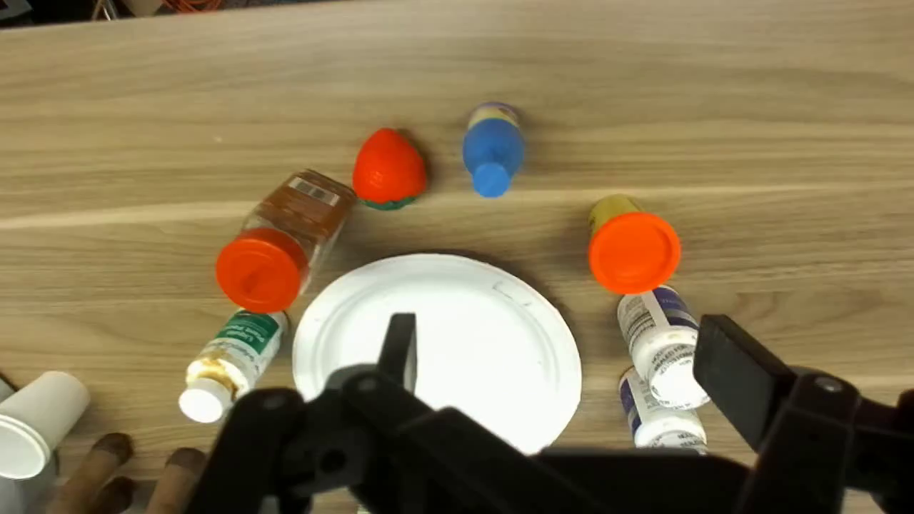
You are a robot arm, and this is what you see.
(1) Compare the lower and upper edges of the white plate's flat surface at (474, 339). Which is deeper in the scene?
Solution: Lower
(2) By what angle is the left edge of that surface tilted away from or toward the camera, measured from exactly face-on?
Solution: Away by 5°
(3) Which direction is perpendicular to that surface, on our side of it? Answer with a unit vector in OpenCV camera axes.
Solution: [-0.09, 0.45, -0.89]
